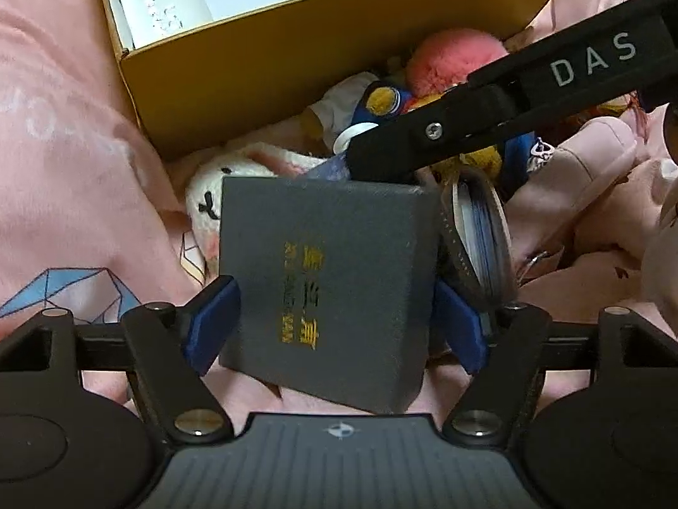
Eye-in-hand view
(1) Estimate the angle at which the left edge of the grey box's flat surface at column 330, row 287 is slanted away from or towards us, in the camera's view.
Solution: Away by 30 deg
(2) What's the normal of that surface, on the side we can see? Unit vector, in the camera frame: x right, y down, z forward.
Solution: [-0.49, -0.04, -0.87]
